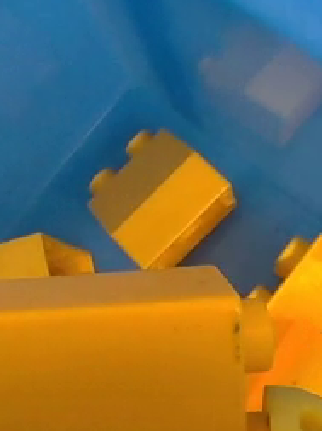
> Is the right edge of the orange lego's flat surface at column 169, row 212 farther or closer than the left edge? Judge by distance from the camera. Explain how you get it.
Normal (right, down, forward): [-0.19, -0.18, -0.97]
Result: Closer
